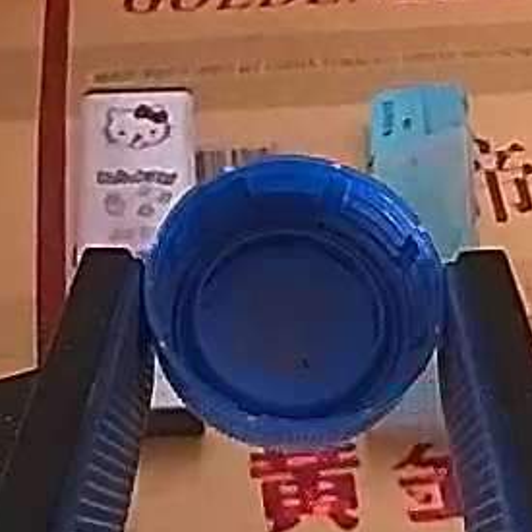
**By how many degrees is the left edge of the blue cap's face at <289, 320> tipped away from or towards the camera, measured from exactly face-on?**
8° towards

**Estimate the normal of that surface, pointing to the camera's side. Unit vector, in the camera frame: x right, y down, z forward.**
(0.13, -0.03, -0.99)

